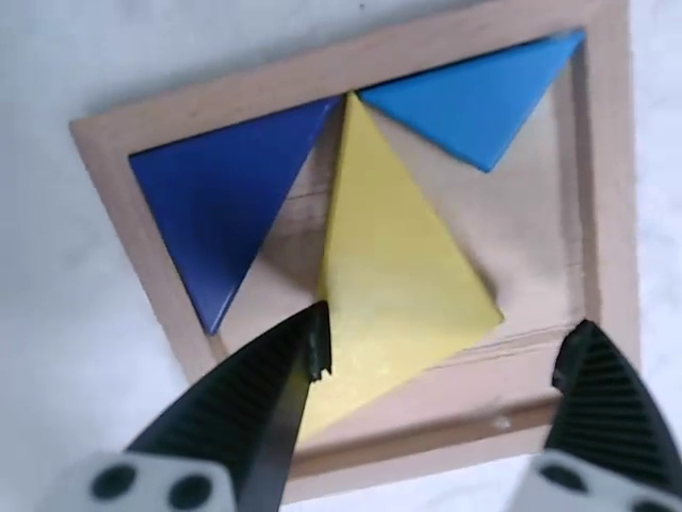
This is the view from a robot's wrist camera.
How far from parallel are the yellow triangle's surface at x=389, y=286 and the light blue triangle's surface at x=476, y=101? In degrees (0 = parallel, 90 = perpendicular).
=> 4°
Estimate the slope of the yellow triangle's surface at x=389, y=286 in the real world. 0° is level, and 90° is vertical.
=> 2°
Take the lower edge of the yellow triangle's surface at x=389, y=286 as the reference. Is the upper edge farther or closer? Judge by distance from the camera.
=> Closer
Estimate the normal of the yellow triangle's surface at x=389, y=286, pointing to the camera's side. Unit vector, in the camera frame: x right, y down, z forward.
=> [0.01, 0.38, -0.93]
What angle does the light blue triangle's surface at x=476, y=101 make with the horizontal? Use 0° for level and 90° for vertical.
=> 3°
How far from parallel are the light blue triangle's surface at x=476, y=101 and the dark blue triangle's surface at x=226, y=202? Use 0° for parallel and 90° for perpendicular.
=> 4°
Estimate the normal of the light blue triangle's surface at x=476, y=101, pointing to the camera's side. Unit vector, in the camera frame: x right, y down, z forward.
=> [-0.04, 0.33, -0.94]
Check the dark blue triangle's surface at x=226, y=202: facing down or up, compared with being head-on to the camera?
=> Down
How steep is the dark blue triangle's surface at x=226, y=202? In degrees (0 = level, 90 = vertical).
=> 1°
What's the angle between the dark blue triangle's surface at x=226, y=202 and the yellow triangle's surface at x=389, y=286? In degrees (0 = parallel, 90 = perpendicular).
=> 1°
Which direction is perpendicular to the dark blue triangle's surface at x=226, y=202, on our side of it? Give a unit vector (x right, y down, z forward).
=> [0.01, 0.36, -0.93]
